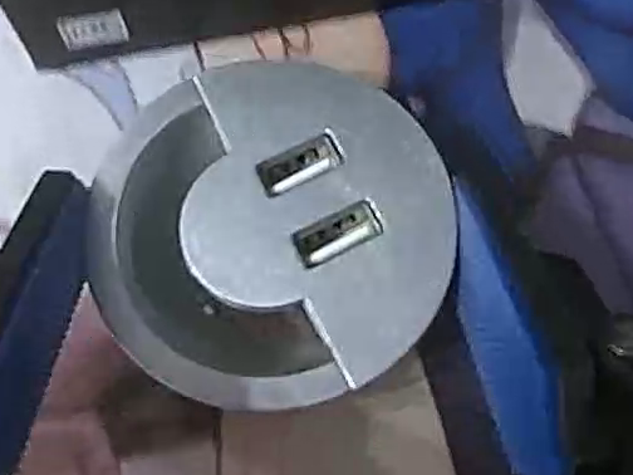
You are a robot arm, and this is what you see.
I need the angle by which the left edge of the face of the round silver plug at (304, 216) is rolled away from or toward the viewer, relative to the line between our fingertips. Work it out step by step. Normal (right, down, forward): x=0.00, y=-0.23, z=-0.97
Line between the fingertips: x=1.00, y=-0.01, z=0.08
Result: 5 degrees away from the viewer
